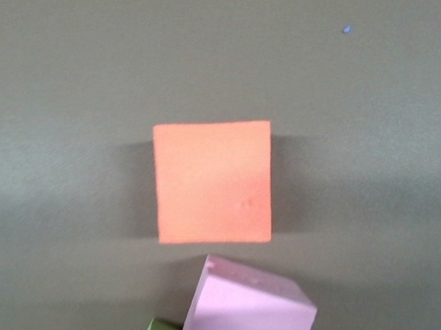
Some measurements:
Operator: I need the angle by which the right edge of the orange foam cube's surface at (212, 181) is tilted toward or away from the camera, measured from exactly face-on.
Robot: 1 deg toward the camera
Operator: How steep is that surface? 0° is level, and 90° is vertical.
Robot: 0 deg
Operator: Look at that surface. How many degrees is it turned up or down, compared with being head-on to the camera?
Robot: 0 deg
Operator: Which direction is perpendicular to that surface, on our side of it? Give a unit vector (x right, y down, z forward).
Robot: (0.01, -0.05, -1.00)
